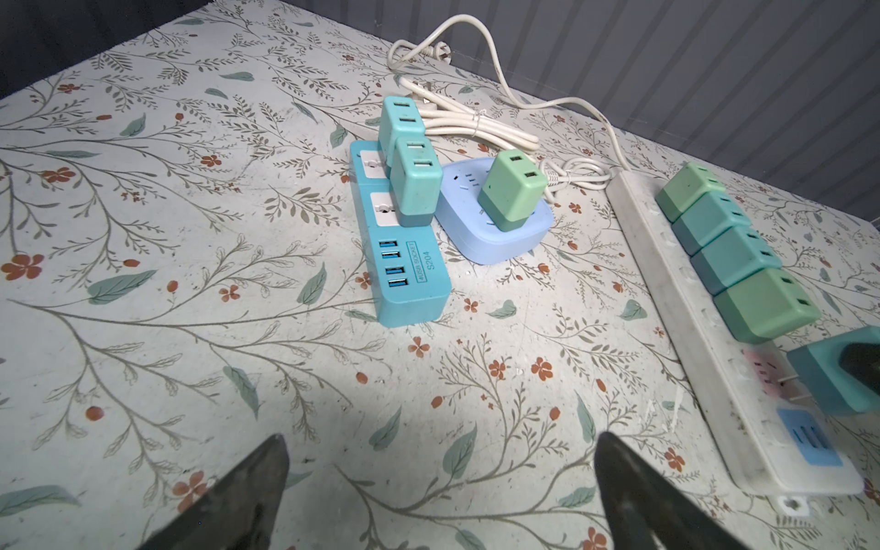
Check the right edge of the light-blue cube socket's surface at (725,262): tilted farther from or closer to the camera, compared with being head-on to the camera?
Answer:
Closer to the camera.
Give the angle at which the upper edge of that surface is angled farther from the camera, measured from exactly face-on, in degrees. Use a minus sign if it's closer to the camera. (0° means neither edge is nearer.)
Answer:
11
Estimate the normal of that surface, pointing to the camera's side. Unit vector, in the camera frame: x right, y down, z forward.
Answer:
(-0.97, -0.14, -0.20)
